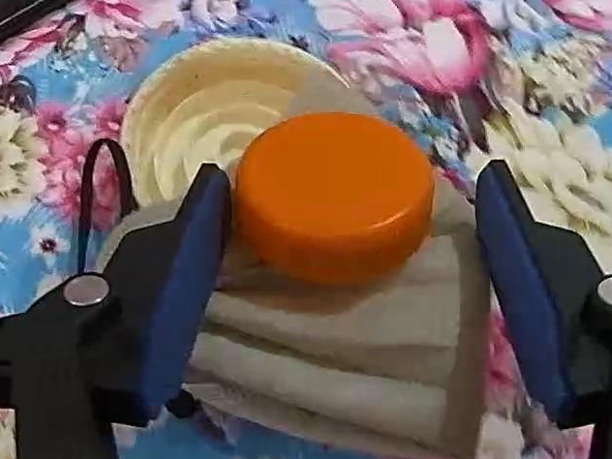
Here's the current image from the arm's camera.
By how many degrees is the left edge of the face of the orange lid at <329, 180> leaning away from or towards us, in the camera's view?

2° towards

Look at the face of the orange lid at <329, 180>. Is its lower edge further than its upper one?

no

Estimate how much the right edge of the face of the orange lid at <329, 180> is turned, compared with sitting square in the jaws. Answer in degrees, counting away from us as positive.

2

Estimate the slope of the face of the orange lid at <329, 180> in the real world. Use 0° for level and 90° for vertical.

15°

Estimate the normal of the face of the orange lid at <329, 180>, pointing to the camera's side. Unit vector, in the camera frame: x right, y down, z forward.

(-0.01, -0.62, -0.78)

